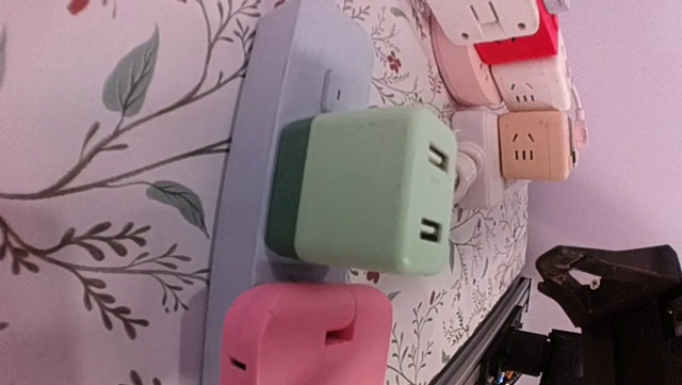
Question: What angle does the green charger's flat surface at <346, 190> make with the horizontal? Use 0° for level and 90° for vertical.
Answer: 89 deg

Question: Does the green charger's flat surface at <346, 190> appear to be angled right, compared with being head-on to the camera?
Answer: no

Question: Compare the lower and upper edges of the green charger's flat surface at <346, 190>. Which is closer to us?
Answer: lower

